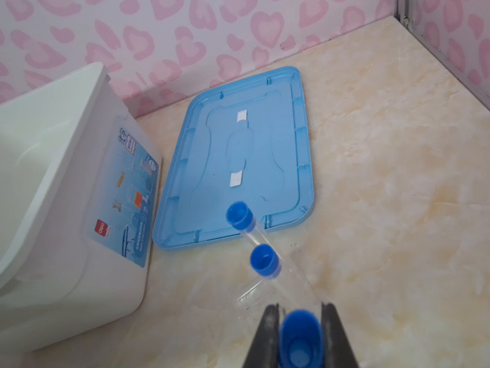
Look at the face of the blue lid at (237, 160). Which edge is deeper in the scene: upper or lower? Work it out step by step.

Normal (right, down, forward): x=-0.41, y=-0.55, z=-0.73
Result: upper

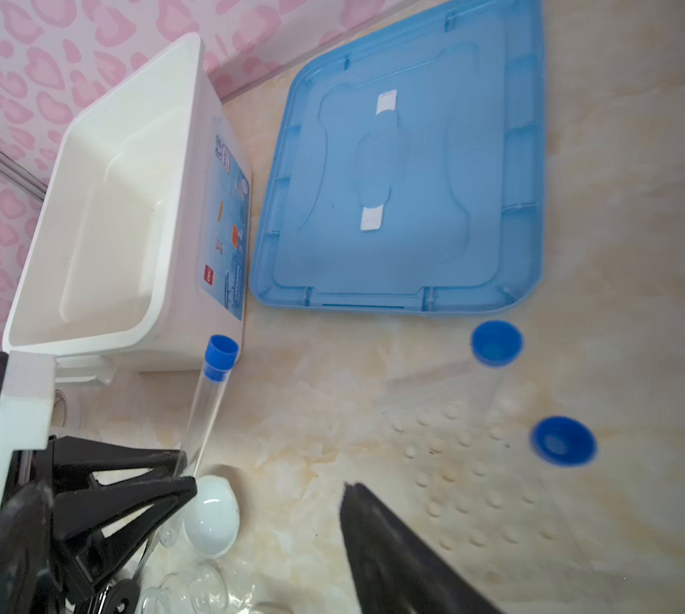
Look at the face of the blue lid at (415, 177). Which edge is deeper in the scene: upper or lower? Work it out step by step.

Normal (right, down, forward): x=-0.24, y=-0.35, z=-0.90
Result: upper

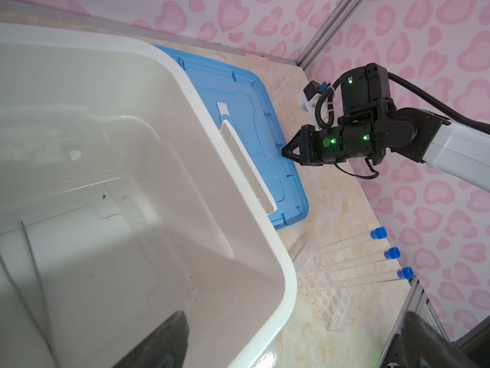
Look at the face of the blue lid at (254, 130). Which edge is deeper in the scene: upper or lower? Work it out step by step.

Normal (right, down, forward): x=0.46, y=-0.40, z=-0.79
Result: upper

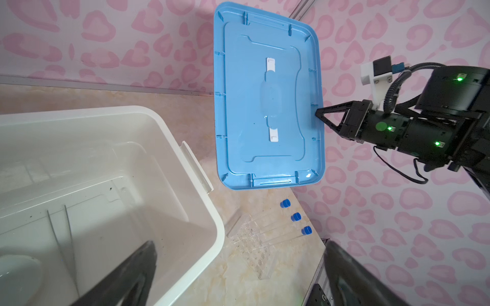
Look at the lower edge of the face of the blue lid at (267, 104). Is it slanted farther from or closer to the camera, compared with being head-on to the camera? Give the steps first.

Normal (right, down, forward): x=0.39, y=-0.09, z=-0.92
Result: closer

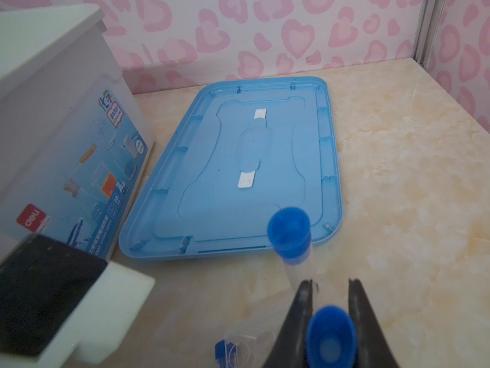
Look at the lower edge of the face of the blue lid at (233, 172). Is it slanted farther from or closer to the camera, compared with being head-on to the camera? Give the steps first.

Normal (right, down, forward): x=-0.27, y=-0.63, z=-0.73
Result: closer

